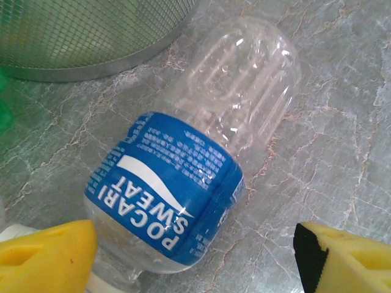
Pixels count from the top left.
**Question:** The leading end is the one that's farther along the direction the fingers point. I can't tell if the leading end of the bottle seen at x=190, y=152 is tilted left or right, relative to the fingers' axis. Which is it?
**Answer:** Right

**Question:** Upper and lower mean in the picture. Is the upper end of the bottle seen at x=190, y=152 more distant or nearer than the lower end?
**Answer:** More distant

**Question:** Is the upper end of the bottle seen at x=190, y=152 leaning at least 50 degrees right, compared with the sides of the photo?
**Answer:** Nope

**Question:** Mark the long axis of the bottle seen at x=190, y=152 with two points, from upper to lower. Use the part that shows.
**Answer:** x=276, y=28 and x=101, y=280

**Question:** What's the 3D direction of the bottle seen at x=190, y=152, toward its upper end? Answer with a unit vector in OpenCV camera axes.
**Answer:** (0.54, -0.78, 0.32)

